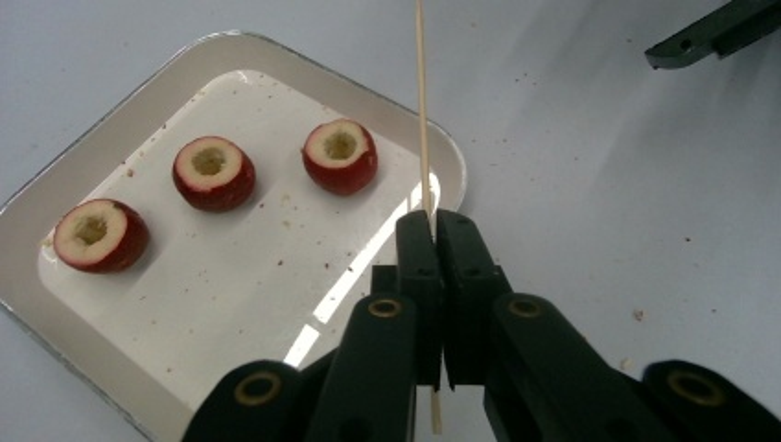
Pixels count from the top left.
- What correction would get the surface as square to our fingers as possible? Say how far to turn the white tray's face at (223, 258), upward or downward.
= Turn it 41 degrees downward
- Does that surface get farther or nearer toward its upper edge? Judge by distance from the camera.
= Farther
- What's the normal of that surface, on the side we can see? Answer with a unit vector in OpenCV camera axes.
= x=-0.01, y=-0.40, z=-0.92
